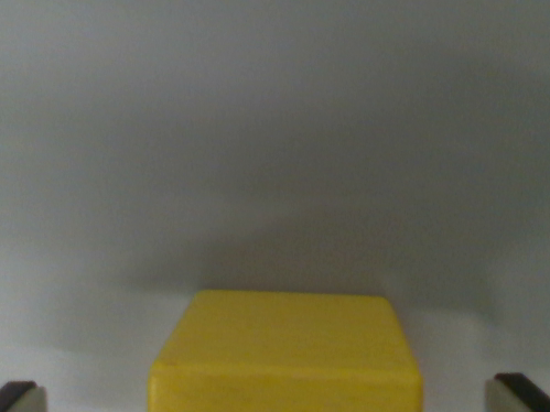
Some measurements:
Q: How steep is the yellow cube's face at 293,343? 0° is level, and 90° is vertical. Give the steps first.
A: Normal (right, down, forward): x=0.04, y=-0.99, z=-0.16
Up: x=-0.05, y=0.19, z=-0.98
Result: 88°
